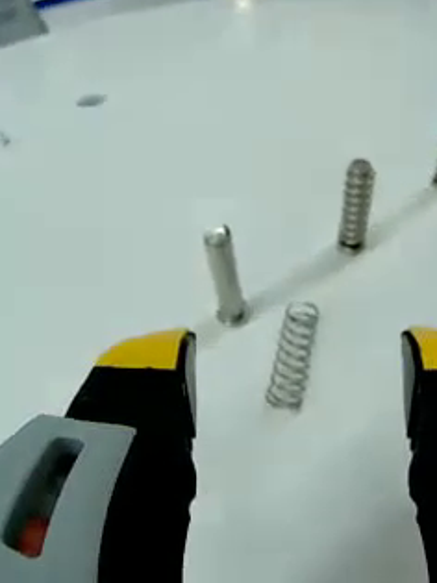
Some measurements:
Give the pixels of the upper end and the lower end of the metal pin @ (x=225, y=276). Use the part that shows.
(x=215, y=227) and (x=236, y=324)
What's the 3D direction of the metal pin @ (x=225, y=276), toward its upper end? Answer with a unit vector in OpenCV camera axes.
[-0.14, -0.62, -0.77]
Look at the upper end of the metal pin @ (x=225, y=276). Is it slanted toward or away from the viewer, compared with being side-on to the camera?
Toward the viewer
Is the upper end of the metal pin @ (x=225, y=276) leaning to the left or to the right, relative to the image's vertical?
To the left
